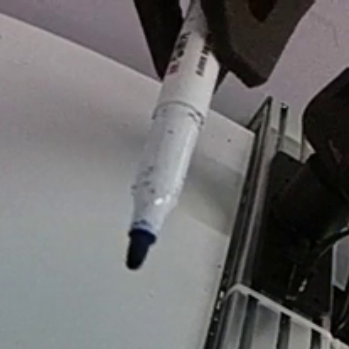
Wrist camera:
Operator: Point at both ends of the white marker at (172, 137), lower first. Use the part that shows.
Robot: (135, 269) and (210, 4)
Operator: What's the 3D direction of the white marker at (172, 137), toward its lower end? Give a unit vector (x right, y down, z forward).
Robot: x=-0.21, y=0.77, z=-0.61
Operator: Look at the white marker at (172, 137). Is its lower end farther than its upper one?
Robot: No.
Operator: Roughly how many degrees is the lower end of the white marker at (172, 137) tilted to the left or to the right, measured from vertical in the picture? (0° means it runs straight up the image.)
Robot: 16° left.
